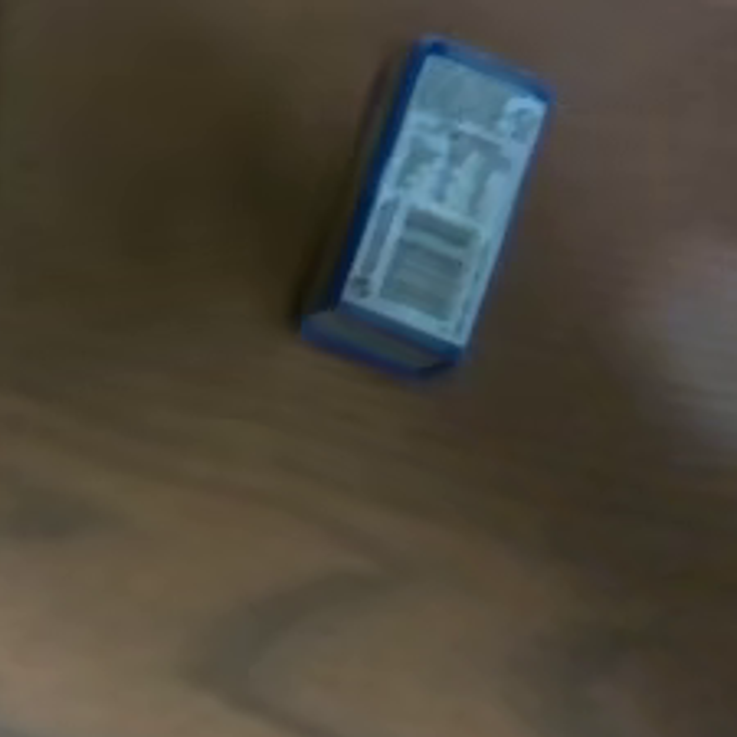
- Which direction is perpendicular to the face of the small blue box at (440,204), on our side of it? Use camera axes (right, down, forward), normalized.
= x=0.50, y=-0.20, z=-0.84
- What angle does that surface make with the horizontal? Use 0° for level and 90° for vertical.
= 1 degree
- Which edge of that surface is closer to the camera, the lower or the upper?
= the lower edge
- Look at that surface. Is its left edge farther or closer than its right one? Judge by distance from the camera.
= closer
